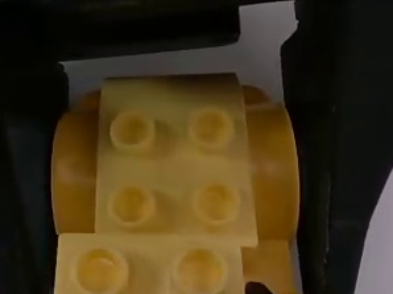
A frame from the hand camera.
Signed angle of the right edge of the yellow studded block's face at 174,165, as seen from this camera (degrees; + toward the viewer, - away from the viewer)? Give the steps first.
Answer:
Normal (right, down, forward): [0.07, -0.43, -0.90]
Result: -2
